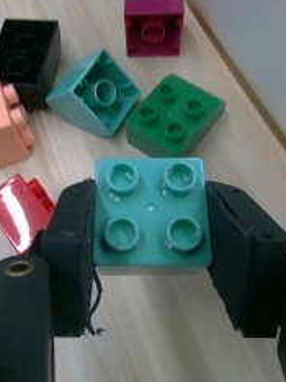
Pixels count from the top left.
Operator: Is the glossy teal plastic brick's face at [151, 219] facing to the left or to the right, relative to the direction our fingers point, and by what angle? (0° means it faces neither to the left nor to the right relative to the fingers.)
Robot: 4 degrees left
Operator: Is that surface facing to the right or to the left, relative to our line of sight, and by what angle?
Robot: 3 degrees right
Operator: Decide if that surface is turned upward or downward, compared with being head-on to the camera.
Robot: Up
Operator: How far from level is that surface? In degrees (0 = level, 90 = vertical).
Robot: 2 degrees
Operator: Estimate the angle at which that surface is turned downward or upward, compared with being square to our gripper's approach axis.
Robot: 41 degrees up
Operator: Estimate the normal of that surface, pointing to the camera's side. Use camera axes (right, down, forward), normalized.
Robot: (0.02, -0.39, -0.92)
